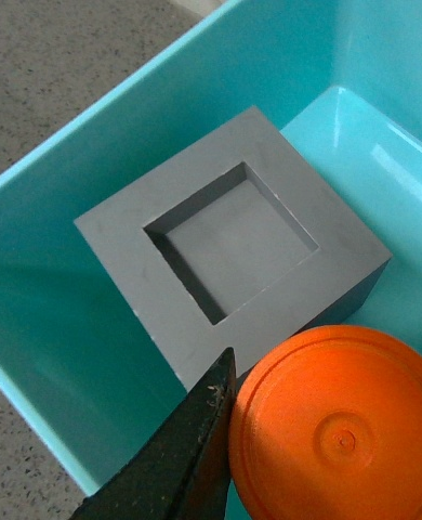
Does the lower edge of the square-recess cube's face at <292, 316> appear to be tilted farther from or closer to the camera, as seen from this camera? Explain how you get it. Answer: Normal (right, down, forward): x=-0.16, y=-0.37, z=-0.91
Result: closer to the camera
